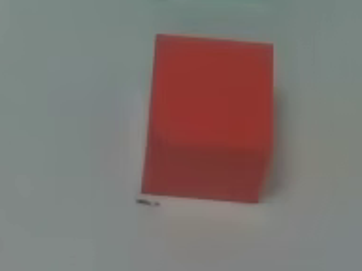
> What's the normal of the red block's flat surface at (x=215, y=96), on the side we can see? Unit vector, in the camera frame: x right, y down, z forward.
x=0.12, y=-0.49, z=-0.87
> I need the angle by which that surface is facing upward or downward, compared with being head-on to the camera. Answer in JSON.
{"direction": "up", "degrees": 31}
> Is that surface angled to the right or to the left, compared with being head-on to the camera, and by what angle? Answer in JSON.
{"direction": "right", "degrees": 10}
